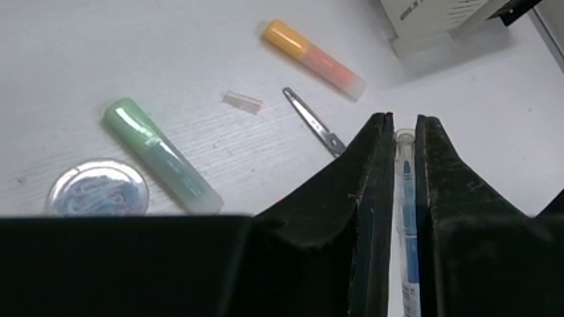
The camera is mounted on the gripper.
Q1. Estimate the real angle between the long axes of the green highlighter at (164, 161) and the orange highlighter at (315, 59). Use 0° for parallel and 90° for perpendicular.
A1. 18°

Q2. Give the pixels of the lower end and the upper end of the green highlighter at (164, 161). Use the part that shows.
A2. (215, 215) and (112, 105)

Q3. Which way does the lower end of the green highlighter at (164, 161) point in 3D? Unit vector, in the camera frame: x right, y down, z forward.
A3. x=0.67, y=0.74, z=0.05

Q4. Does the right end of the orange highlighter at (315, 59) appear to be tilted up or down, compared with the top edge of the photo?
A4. down

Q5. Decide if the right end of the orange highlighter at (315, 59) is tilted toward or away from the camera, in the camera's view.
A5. away

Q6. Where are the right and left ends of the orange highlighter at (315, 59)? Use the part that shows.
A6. (362, 92) and (267, 25)

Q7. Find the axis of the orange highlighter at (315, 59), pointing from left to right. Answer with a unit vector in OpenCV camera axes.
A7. x=0.82, y=0.53, z=0.20

